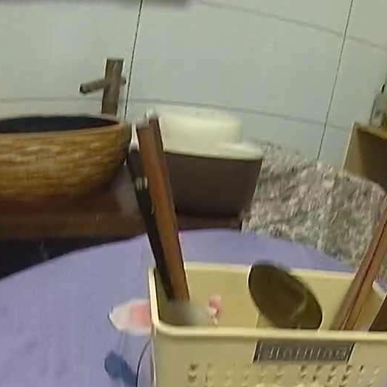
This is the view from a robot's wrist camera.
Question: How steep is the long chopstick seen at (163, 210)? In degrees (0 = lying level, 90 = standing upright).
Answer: 73 deg

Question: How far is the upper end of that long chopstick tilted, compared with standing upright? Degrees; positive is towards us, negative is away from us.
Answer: 1

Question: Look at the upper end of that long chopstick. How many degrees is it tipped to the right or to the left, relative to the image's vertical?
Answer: 12 deg to the left

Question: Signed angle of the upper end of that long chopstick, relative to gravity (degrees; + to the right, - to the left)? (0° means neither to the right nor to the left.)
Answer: -17

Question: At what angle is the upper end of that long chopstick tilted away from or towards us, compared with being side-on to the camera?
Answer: 20 deg towards us

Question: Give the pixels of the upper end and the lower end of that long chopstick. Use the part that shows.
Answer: (145, 118) and (183, 302)

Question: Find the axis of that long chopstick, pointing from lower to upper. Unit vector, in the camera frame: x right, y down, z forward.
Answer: [-0.17, -0.94, -0.30]

